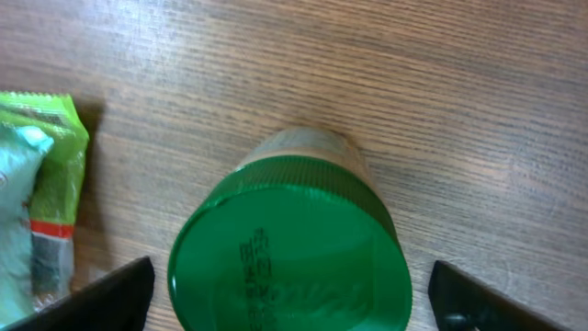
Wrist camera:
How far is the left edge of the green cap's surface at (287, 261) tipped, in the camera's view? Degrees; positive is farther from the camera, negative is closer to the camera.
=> 8
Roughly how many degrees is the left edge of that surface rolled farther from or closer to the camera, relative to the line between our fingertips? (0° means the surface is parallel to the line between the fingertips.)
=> farther by 5 degrees
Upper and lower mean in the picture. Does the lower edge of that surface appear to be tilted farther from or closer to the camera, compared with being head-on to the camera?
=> farther
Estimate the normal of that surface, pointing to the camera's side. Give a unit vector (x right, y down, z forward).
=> x=-0.09, y=0.27, z=-0.96
